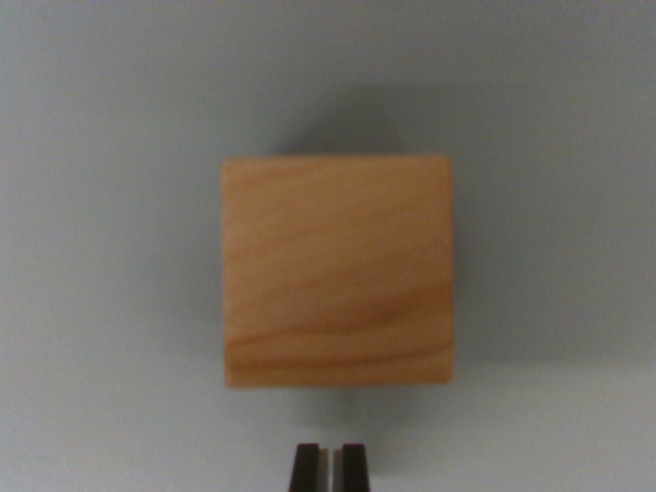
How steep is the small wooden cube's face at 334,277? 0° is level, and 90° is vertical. 1 degree
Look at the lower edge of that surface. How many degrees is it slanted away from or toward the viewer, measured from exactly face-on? 7 degrees away from the viewer
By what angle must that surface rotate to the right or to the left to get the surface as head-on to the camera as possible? 0 degrees
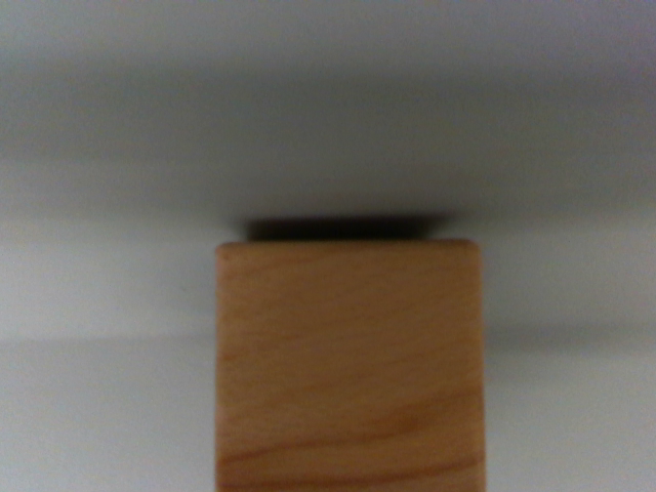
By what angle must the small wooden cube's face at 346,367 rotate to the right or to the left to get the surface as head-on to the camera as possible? Turn it 3 degrees to the left
